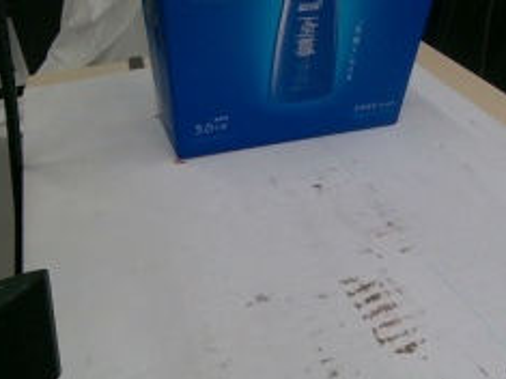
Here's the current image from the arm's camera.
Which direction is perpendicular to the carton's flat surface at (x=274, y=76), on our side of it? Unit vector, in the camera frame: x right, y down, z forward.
x=0.30, y=0.56, z=-0.77

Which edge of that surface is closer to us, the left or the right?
left

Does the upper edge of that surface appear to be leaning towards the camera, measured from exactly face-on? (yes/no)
yes

